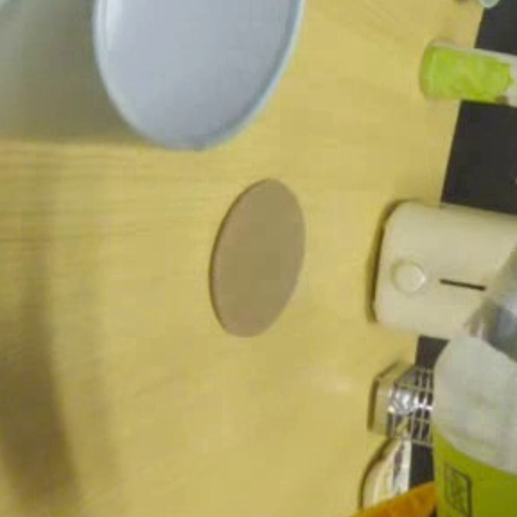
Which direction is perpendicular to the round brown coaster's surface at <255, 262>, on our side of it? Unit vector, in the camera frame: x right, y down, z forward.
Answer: (0.86, 0.17, -0.49)
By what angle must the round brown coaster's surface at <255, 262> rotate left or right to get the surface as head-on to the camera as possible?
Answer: turn it 60° left
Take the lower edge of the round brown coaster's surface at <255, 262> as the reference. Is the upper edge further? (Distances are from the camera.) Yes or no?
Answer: no
